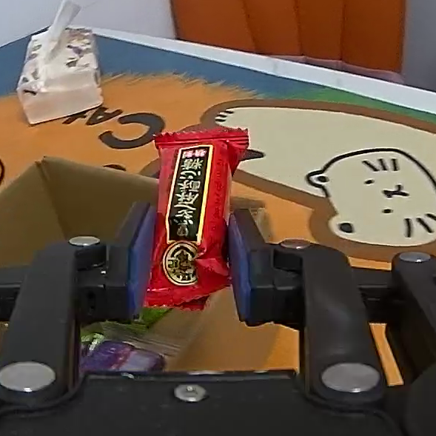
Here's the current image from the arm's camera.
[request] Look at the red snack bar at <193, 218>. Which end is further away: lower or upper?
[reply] Upper.
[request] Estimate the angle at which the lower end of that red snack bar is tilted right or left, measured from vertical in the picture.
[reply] 7° left.
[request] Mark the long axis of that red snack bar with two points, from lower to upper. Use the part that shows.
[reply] <182, 314> and <204, 122>
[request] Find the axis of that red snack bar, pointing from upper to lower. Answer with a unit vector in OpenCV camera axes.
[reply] (-0.08, 0.92, -0.38)
